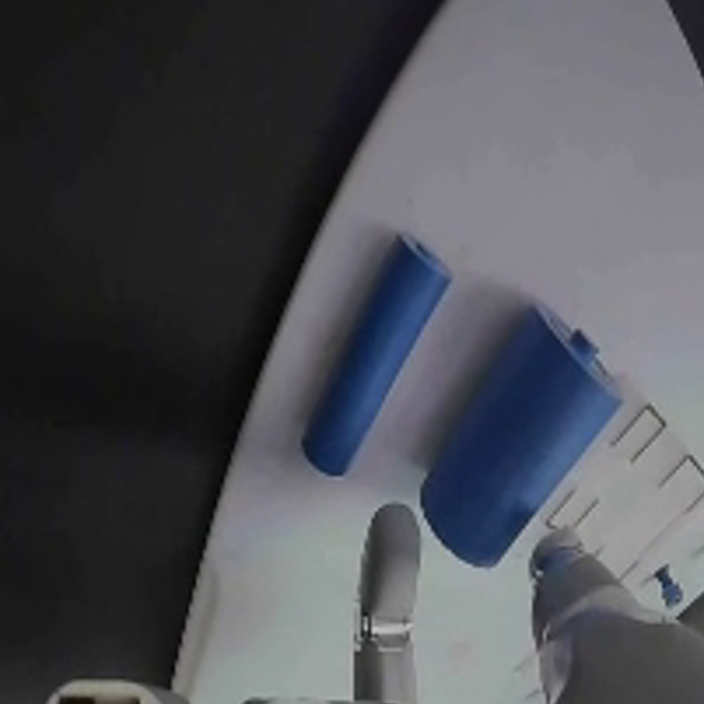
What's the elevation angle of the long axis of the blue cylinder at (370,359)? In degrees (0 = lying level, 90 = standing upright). 4 degrees
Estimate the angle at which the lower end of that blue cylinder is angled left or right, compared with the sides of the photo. 28 degrees left
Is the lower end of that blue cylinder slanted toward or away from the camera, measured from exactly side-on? away
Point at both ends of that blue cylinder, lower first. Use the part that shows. (317,467) and (429,253)
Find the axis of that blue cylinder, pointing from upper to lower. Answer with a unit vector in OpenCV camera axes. (-0.50, 0.82, 0.29)
